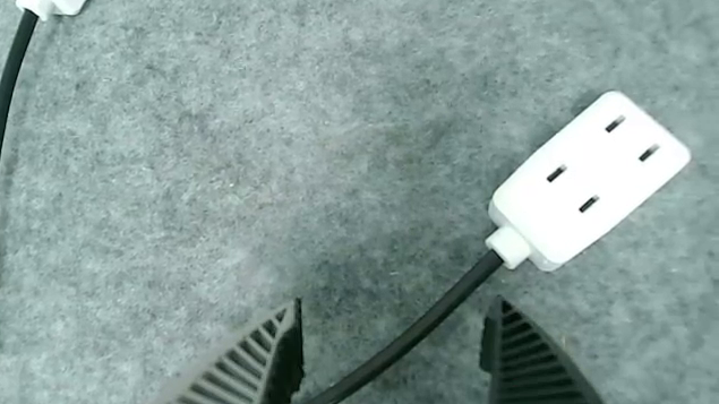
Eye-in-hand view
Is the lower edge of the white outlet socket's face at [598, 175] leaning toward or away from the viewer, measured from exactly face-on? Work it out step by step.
Normal (right, down, forward): [-0.20, -0.27, -0.94]
Result: toward
